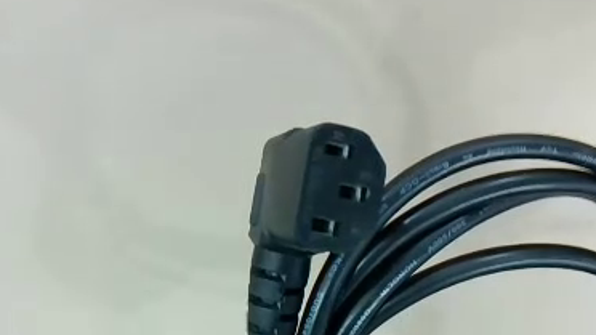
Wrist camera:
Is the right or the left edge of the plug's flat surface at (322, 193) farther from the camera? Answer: The right edge.
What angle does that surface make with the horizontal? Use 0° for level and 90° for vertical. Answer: 15 degrees.
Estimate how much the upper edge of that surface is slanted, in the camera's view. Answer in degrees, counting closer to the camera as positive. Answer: 13
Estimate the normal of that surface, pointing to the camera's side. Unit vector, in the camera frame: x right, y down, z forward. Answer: (0.24, 0.17, -0.96)
